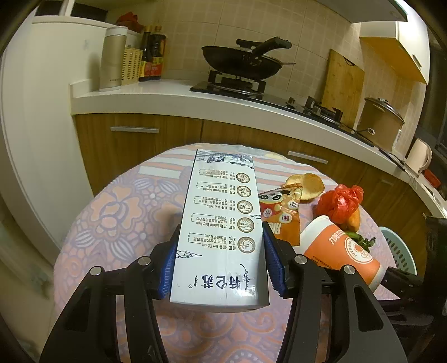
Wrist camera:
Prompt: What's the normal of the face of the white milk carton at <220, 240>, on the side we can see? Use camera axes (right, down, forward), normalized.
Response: x=0.16, y=-0.69, z=-0.71

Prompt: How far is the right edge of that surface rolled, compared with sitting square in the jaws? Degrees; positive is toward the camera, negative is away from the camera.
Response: -8

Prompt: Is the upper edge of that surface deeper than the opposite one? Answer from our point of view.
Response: Yes.

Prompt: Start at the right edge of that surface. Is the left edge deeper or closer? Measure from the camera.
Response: Closer.

